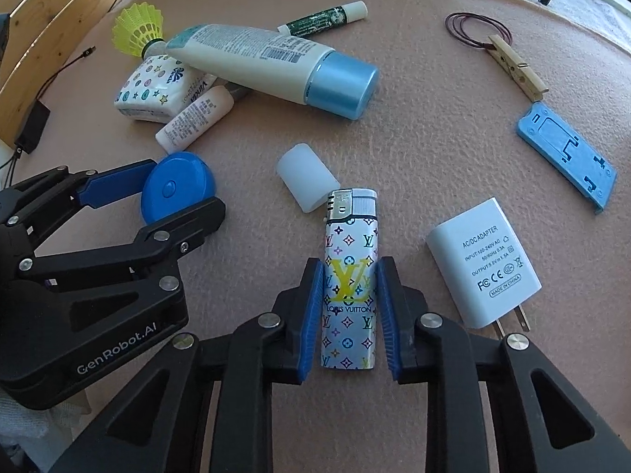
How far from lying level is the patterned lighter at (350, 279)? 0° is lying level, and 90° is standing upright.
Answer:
1 deg.
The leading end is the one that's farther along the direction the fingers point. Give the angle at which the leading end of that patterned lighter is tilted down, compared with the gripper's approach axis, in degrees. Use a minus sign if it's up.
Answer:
-54
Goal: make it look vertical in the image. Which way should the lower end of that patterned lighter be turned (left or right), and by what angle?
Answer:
Turn it 3 deg right.
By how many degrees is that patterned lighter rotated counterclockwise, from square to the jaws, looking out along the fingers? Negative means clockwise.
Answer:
-3
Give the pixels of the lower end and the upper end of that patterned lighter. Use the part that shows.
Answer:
(345, 370) and (354, 188)
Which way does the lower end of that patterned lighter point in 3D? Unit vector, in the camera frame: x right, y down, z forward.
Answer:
(-0.08, 0.98, -0.20)
